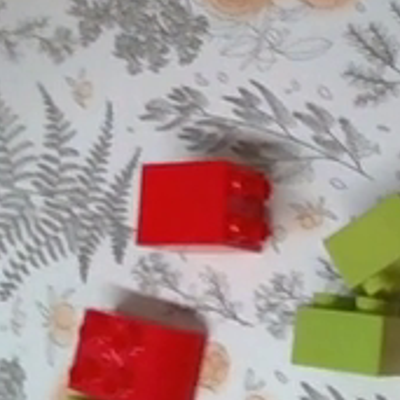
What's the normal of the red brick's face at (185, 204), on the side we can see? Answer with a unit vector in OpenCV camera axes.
[-0.52, -0.14, -0.84]

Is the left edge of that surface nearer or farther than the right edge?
farther

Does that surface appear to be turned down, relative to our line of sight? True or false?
false

